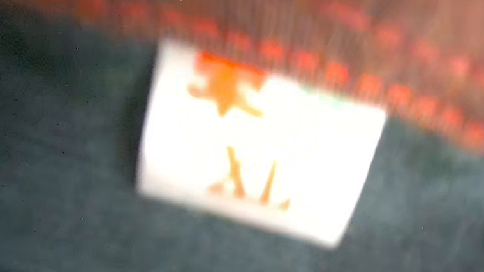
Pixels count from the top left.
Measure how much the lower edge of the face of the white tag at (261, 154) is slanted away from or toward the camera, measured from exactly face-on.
7 deg away.

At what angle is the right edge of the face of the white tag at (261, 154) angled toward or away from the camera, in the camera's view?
4 deg toward.

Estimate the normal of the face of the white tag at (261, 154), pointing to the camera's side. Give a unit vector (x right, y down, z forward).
x=-0.11, y=0.08, z=-0.99

